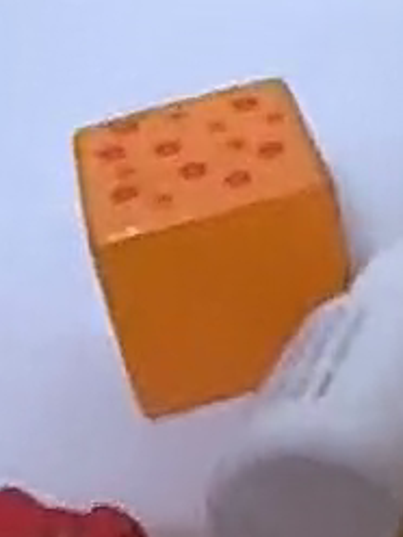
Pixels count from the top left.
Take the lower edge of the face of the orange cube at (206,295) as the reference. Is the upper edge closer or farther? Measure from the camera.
closer
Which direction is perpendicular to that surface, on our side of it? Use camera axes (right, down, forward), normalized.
(0.10, 0.52, -0.85)
